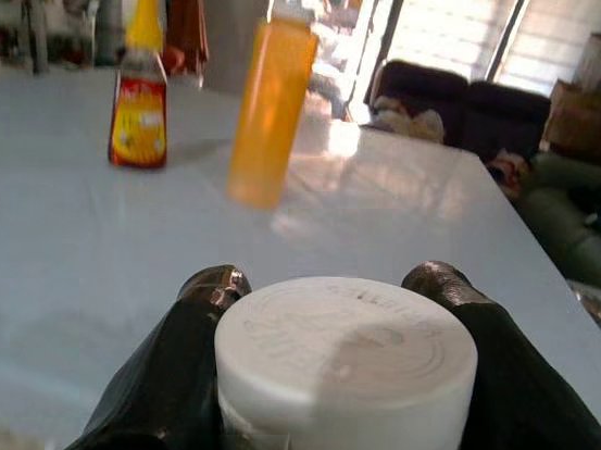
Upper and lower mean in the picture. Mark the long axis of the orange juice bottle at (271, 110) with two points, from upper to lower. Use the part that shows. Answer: (295, 2) and (249, 205)
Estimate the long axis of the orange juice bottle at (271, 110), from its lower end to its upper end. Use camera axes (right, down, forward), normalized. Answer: x=0.25, y=-0.89, z=-0.37
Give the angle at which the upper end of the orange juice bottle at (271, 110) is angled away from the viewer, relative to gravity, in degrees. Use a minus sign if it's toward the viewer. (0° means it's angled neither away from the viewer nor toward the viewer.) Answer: 1
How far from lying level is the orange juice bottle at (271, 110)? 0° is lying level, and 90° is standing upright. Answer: 88°.
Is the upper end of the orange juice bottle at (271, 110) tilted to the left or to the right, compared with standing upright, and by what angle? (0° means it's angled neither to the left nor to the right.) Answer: To the right by 2°.
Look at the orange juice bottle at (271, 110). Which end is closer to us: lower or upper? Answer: The upper end.
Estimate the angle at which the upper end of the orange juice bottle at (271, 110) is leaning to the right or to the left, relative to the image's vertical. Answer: To the right by 13°.
